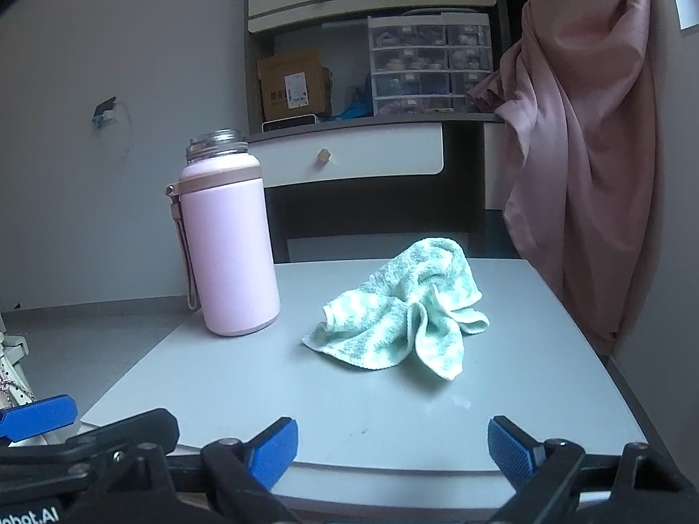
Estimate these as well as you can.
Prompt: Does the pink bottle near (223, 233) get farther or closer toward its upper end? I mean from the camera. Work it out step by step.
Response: Ends: upper (213, 131); lower (242, 335)
Axis, lower to upper (right, down, forward): x=-0.07, y=-0.96, z=-0.26
Result: Closer

